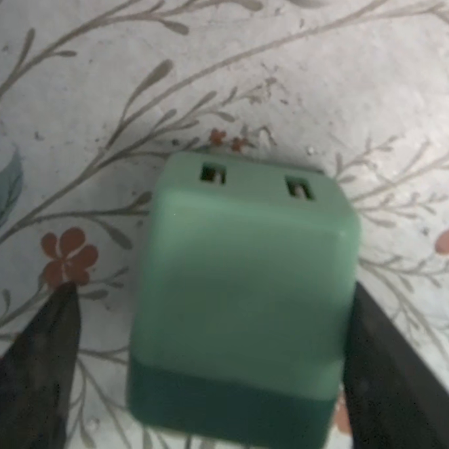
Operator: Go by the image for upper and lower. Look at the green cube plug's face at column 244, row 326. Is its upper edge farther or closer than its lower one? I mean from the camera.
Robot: Closer.
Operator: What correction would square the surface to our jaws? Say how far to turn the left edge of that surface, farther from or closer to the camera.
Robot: Turn it 3° closer to the camera.
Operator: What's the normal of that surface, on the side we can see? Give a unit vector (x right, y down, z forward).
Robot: [-0.01, 0.41, -0.91]
